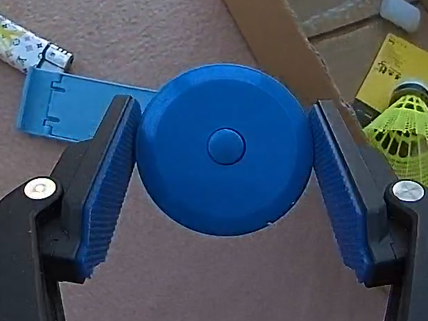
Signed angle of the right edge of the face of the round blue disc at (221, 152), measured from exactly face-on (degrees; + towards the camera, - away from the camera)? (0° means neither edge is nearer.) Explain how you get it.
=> Normal (right, down, forward): (0.05, -0.08, -1.00)
Result: -4
